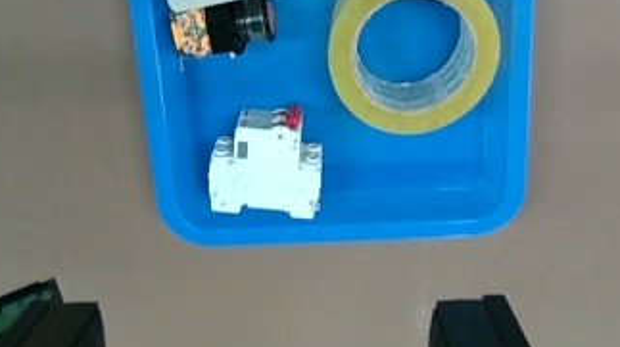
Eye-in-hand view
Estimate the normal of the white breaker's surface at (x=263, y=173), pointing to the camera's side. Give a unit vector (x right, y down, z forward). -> (-0.02, 0.40, -0.91)
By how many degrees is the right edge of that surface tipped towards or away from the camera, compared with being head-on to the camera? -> 5° towards the camera.
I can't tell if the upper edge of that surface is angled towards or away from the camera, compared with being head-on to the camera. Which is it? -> Towards the camera.
